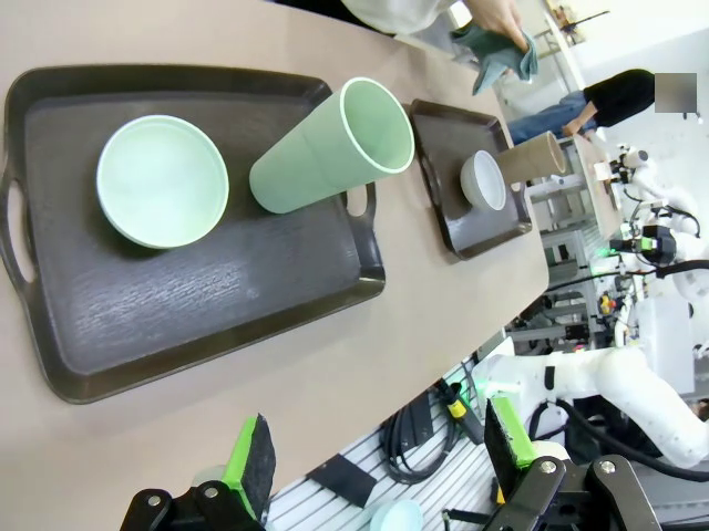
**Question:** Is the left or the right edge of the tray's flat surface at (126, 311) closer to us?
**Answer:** Left

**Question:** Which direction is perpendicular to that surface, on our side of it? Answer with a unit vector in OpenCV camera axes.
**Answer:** [0.68, -0.18, -0.71]

